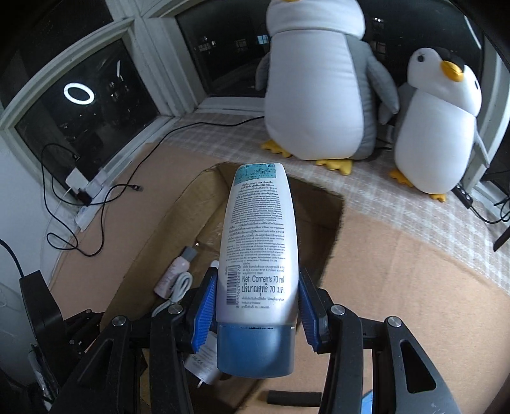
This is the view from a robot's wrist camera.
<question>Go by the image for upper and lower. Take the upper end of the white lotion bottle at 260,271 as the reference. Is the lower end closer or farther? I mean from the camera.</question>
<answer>Closer</answer>
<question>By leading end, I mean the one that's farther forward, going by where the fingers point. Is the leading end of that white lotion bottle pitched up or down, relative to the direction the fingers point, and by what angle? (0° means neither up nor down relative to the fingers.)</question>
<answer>Up by 49 deg</answer>
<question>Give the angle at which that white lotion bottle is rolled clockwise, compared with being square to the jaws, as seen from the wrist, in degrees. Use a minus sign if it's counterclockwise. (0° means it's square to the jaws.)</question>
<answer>2</answer>
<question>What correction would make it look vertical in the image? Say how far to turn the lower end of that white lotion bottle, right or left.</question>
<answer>Turn it right by 2 deg</answer>
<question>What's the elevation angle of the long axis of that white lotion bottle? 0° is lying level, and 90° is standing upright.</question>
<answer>5 deg</answer>
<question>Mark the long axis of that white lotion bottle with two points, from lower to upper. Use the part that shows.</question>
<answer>256,378 and 262,162</answer>
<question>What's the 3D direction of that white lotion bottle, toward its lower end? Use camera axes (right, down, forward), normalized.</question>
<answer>x=-0.03, y=0.86, z=-0.51</answer>
